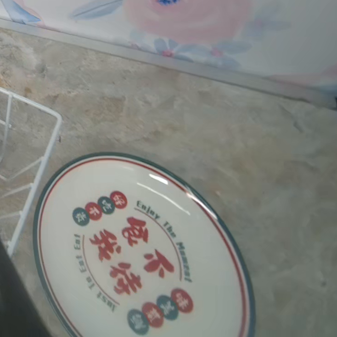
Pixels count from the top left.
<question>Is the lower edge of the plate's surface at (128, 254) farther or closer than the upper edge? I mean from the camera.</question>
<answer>Closer.</answer>
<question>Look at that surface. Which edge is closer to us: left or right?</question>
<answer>The left edge.</answer>
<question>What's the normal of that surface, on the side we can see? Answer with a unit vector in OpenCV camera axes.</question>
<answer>(0.38, -0.35, -0.86)</answer>
